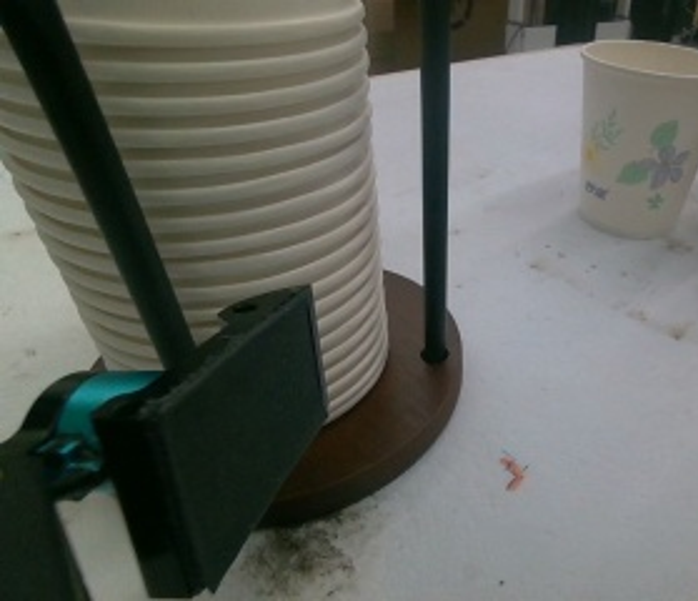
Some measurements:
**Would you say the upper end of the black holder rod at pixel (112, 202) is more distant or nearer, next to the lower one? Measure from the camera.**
nearer

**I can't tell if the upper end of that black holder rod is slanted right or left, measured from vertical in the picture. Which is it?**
left

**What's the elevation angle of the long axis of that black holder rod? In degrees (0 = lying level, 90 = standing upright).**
88 deg

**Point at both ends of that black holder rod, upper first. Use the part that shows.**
(23, 0) and (181, 364)

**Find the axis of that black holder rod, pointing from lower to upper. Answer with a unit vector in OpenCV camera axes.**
[-0.13, -0.81, -0.57]

